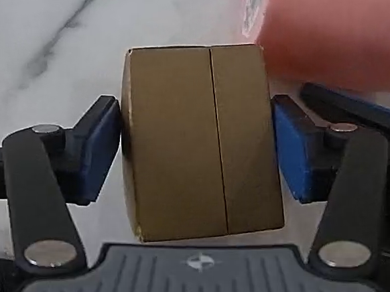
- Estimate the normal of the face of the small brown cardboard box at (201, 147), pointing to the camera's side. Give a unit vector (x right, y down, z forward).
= [0.08, -0.03, -1.00]
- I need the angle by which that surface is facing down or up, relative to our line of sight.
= Up by 2 degrees.
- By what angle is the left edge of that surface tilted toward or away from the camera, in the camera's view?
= Toward by 6 degrees.
